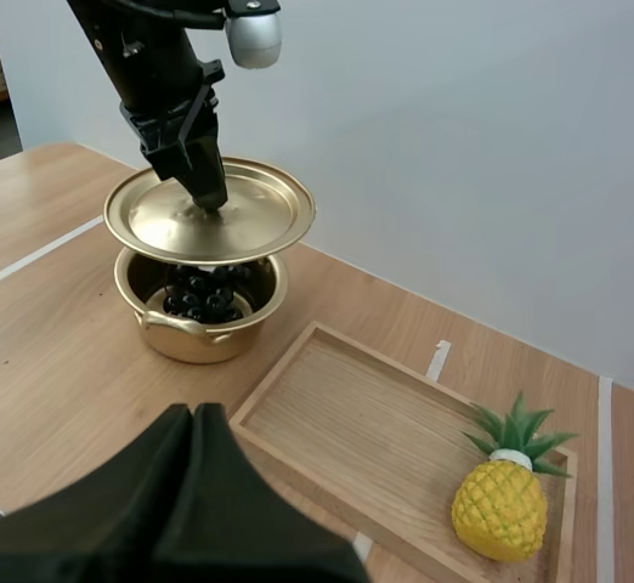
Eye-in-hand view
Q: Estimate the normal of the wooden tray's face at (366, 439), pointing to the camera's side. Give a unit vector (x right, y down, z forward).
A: (0.21, -0.75, -0.63)
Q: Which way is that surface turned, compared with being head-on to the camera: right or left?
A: right
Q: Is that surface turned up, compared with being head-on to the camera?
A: yes
